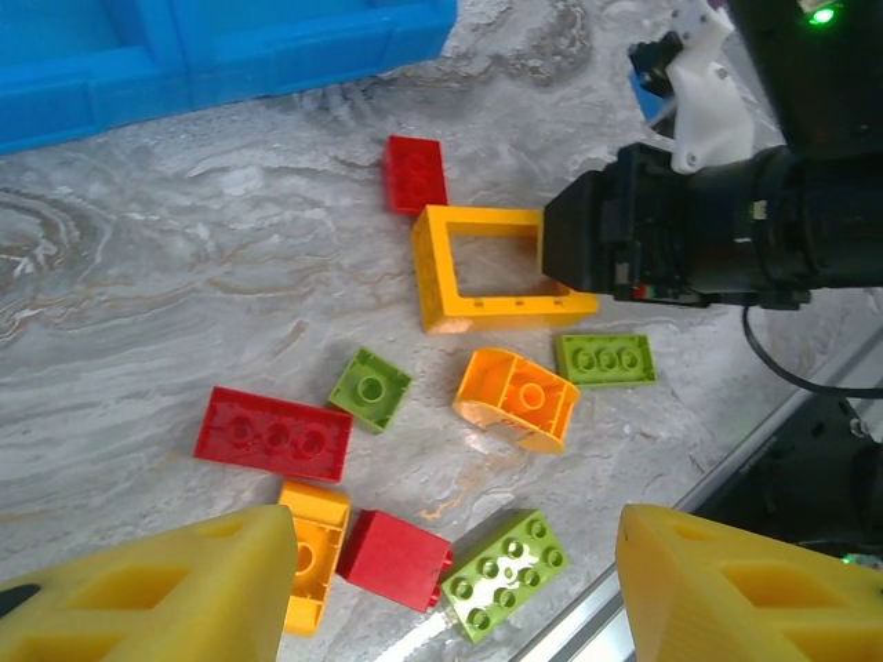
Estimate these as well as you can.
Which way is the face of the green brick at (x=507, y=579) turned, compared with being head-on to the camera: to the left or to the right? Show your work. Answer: Normal (right, down, forward): (0.31, -0.32, -0.90)
Result: to the right
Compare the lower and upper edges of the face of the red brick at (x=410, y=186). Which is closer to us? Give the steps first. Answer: Normal (right, down, forward): (0.22, -0.17, -0.96)
Result: the lower edge
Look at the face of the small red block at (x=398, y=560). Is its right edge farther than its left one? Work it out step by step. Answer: Normal (right, down, forward): (0.30, -0.24, -0.92)
Result: yes
